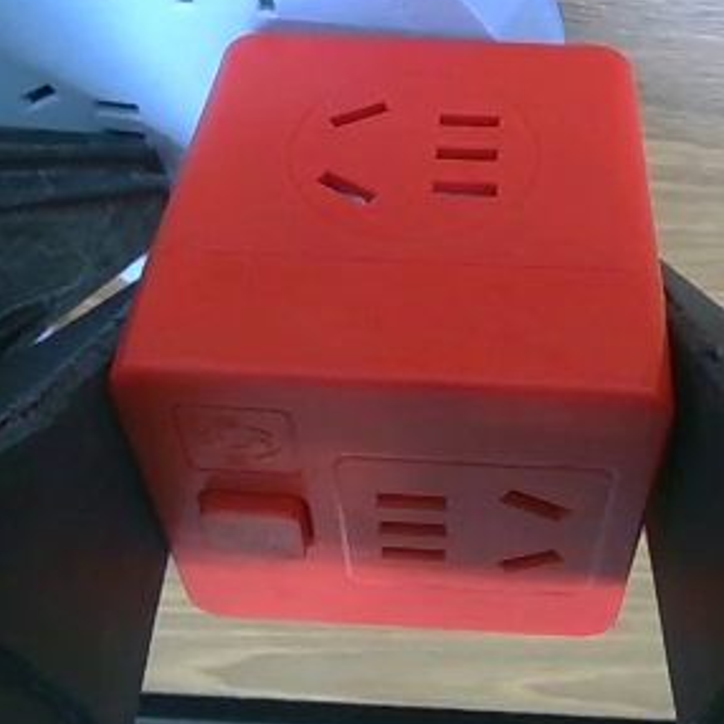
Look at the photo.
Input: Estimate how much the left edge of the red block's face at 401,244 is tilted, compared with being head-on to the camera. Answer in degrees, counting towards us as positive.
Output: -2
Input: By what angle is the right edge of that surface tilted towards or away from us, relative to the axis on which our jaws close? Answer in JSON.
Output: {"direction": "away", "degrees": 1}
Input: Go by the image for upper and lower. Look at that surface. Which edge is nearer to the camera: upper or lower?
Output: the lower edge
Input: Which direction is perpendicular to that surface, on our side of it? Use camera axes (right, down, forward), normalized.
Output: (-0.06, -0.57, -0.82)
